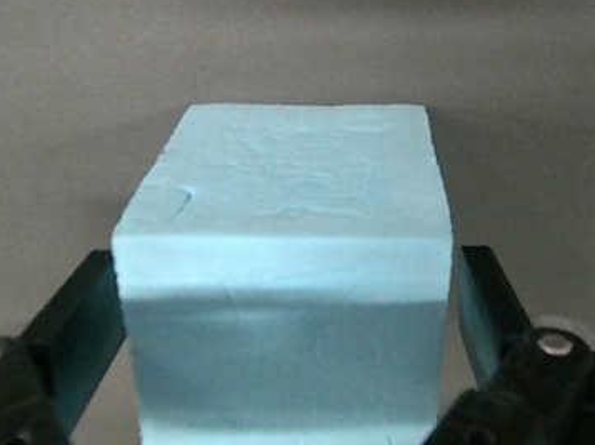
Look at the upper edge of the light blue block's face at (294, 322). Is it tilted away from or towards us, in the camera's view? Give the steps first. Normal (right, down, forward): (-0.08, 0.58, -0.81)
Result: towards
